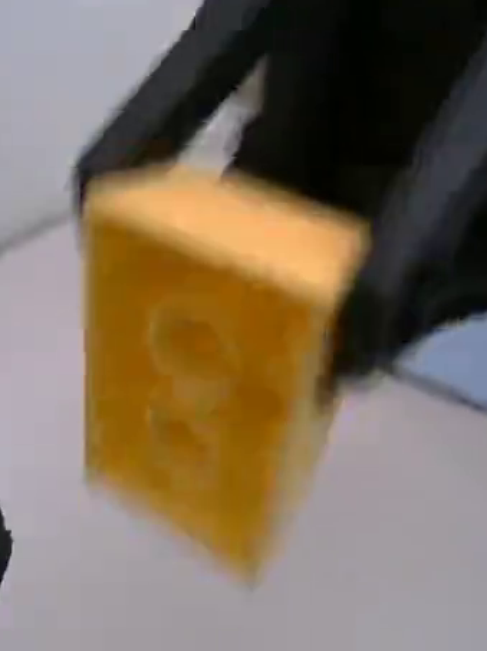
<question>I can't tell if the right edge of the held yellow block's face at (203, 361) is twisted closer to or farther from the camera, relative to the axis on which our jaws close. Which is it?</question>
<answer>Closer</answer>
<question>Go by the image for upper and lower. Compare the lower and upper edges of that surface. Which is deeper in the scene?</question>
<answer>Lower</answer>
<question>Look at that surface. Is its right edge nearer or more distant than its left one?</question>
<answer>Nearer</answer>
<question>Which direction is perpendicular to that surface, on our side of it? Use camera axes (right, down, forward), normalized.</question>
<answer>(-0.45, 0.28, -0.85)</answer>
